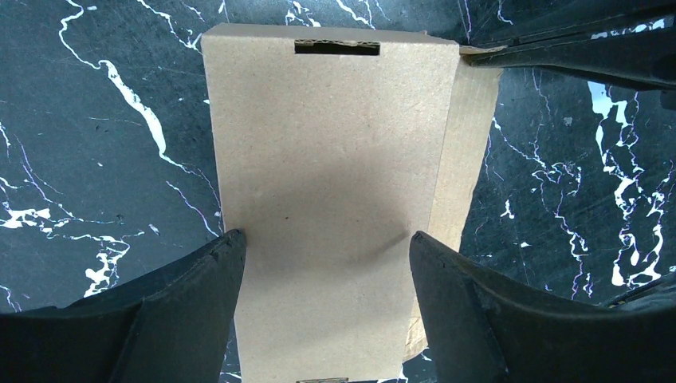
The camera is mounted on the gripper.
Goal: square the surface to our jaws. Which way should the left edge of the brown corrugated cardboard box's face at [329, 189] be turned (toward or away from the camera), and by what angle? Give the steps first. Normal (right, down, forward): (0.14, 0.44, -0.89)
Line between the fingertips: (1.00, 0.00, 0.02)
Result: turn it away from the camera by 7°
